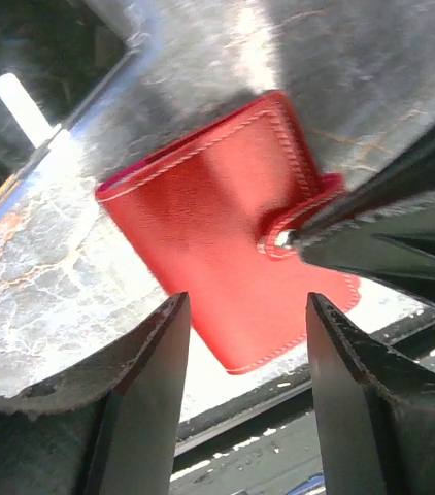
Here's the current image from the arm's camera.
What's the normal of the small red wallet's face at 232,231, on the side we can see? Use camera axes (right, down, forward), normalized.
[0.09, 0.39, -0.92]
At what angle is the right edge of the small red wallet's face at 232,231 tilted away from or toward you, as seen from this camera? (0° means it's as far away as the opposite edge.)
8 deg away
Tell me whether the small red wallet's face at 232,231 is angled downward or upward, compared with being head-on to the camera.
down
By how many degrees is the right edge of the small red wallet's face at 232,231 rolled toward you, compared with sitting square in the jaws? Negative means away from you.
-9
